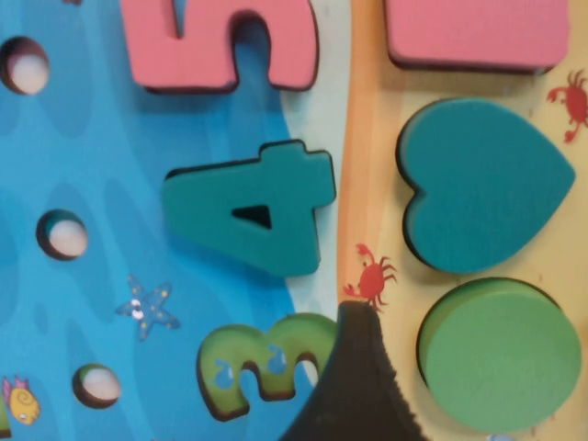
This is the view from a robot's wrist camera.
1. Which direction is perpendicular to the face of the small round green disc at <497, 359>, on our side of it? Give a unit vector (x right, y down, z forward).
x=-0.09, y=0.18, z=-0.98
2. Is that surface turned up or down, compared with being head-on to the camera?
Down.
